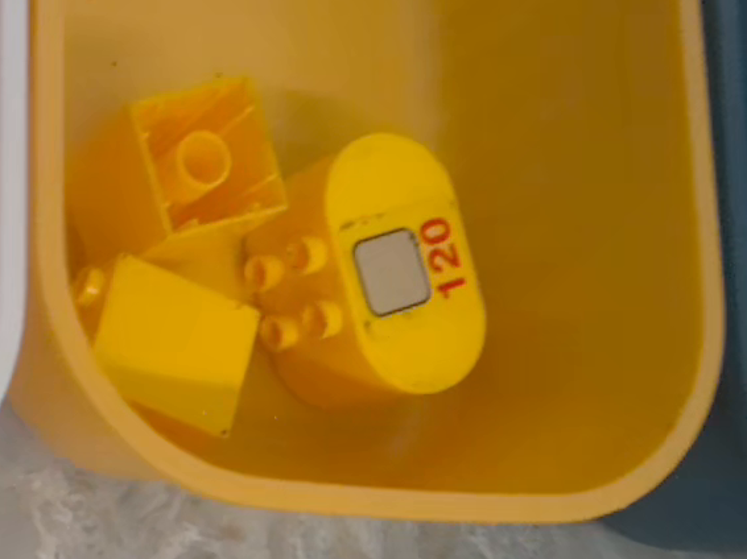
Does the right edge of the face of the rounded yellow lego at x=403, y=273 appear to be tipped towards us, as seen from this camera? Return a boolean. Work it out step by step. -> Normal (right, down, forward): [0.66, -0.22, -0.72]
Result: False
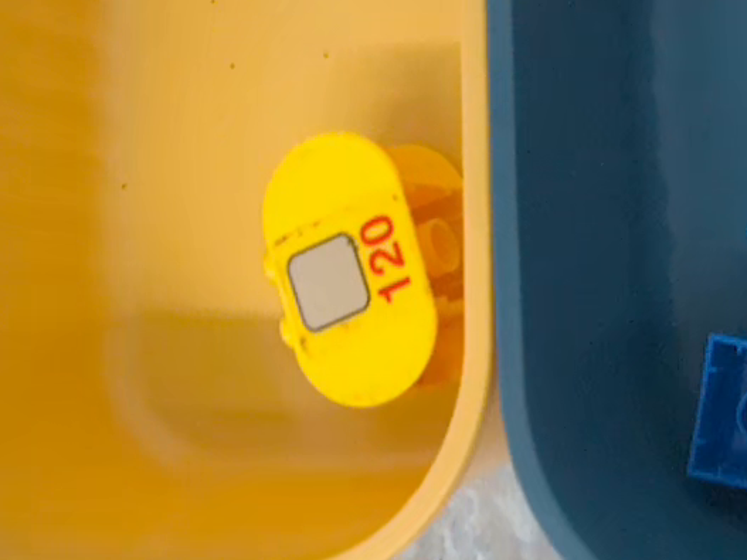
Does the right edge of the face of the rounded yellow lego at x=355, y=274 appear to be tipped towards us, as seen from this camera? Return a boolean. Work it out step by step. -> Normal (right, down, forward): [-0.57, 0.01, -0.82]
Result: True
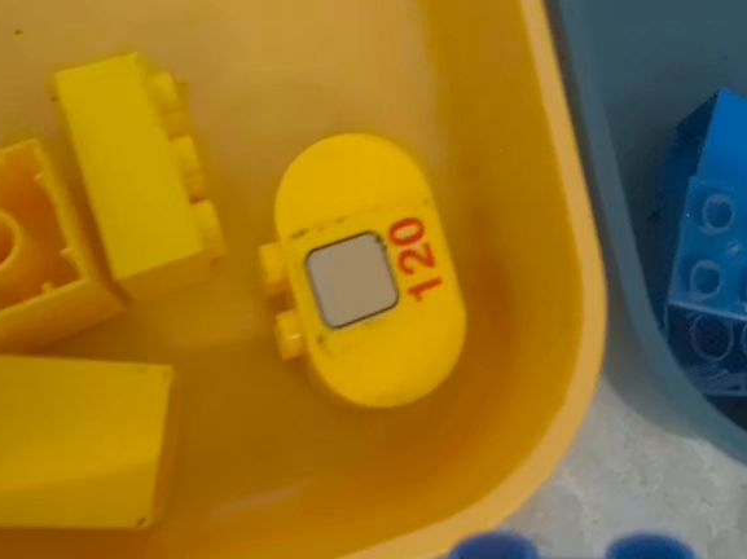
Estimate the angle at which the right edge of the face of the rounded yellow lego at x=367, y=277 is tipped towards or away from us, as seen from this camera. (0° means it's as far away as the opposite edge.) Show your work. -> Normal (right, down, forward): [0.13, -0.17, -0.98]
Result: Away by 7°
